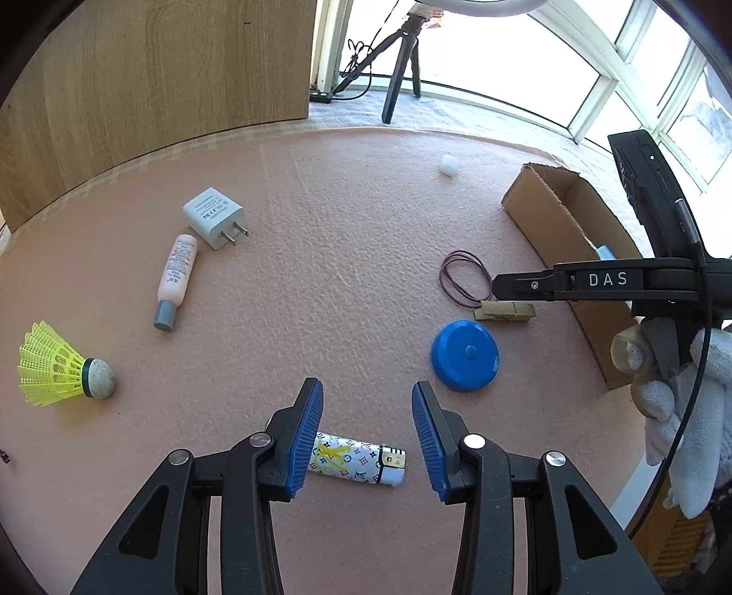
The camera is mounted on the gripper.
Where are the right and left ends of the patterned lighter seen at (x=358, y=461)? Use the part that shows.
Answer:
(x=405, y=467) and (x=311, y=452)
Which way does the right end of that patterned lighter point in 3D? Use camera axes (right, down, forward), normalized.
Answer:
x=0.97, y=0.24, z=0.07
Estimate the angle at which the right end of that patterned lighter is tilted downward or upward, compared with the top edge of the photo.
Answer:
Down by 9°.
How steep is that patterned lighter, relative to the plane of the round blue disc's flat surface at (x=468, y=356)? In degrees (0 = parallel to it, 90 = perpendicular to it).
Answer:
1°.
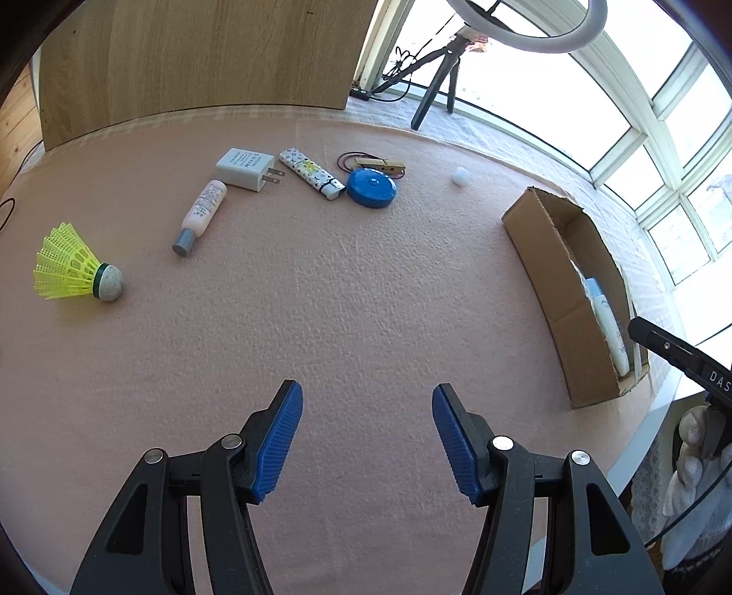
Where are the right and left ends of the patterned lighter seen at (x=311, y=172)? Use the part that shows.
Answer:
(x=340, y=196) and (x=282, y=150)
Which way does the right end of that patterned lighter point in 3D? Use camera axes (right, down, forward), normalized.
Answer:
x=0.72, y=0.68, z=-0.11
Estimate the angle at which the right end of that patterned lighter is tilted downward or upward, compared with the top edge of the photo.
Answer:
Down by 38°.
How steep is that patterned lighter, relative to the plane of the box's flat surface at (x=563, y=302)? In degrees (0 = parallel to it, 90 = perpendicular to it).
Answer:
36°.
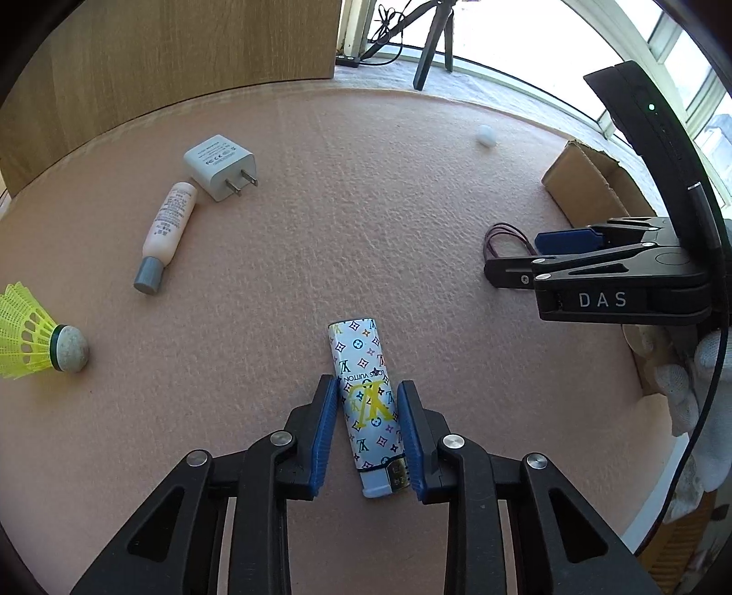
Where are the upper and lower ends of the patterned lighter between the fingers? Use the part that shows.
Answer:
(x=350, y=319) and (x=386, y=495)
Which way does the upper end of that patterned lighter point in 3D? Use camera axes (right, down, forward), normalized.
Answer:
x=-0.19, y=-0.90, z=0.40
